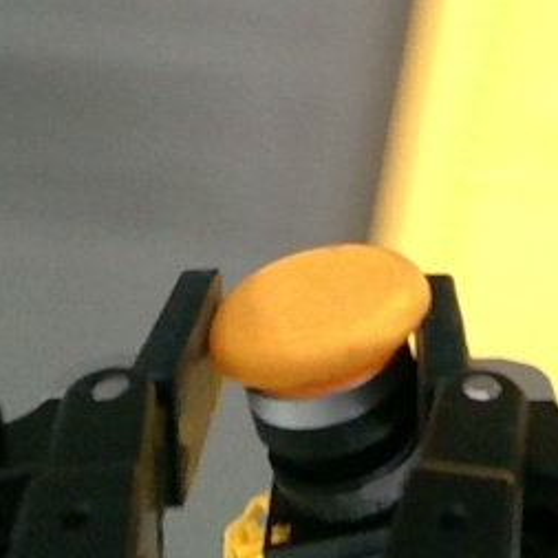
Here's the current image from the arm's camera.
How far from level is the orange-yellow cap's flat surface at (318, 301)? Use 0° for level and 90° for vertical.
88 degrees

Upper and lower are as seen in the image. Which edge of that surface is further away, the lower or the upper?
upper

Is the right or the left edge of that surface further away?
left

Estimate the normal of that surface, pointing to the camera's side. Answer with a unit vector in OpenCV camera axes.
(-0.18, -0.82, -0.54)

